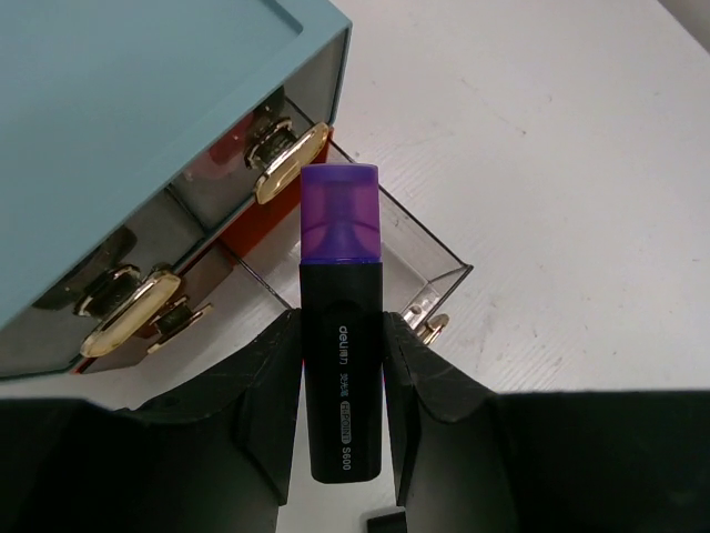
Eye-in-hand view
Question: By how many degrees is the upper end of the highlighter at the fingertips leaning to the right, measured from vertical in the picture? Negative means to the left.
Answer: 0

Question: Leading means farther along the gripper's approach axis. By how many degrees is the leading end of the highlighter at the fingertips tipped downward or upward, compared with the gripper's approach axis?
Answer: 37 deg up

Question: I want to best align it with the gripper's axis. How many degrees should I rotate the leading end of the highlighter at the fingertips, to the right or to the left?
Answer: 0 deg

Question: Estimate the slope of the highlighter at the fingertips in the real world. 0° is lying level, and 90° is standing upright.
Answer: 7 deg

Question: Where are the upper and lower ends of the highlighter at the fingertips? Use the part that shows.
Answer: column 341, row 164 and column 342, row 482

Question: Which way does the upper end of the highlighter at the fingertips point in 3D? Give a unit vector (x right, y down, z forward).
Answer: (0.00, -1.00, 0.06)

